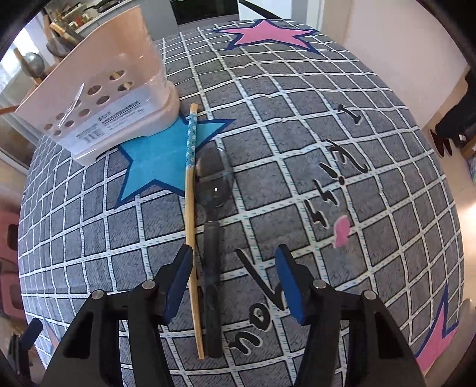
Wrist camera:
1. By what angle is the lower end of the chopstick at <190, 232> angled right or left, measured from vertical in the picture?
2° right
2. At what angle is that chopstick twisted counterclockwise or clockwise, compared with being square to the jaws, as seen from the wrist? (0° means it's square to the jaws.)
5° counterclockwise
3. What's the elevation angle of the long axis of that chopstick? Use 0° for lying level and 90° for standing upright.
1°
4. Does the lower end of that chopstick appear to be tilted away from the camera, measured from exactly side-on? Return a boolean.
false
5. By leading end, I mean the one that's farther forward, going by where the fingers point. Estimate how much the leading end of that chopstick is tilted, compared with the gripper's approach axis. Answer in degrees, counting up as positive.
58
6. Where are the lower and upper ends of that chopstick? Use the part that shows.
<202, 359> and <193, 103>
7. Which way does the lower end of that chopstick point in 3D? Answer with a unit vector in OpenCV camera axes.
(0.08, 0.93, -0.35)
